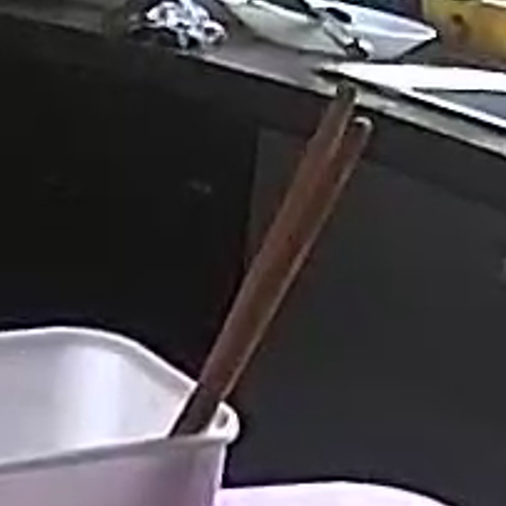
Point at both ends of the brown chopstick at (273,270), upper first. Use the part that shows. (359,101) and (187,442)
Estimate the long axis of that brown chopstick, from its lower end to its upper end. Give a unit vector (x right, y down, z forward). [0.44, -0.90, -0.05]
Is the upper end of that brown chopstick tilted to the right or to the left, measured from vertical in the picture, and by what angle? 27° right
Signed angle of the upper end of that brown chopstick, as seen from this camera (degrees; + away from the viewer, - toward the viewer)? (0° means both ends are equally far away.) -3
